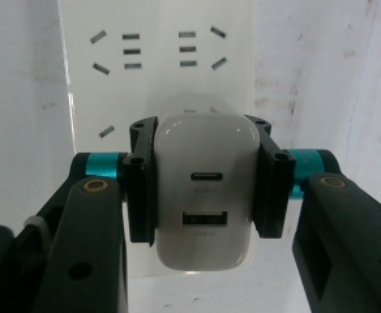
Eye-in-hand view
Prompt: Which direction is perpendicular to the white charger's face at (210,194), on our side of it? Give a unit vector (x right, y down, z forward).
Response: x=0.06, y=0.28, z=-0.96

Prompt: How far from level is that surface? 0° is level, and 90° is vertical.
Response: 8°

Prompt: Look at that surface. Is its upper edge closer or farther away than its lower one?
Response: closer

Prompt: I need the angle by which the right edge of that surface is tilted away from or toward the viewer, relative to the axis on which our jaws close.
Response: 0°

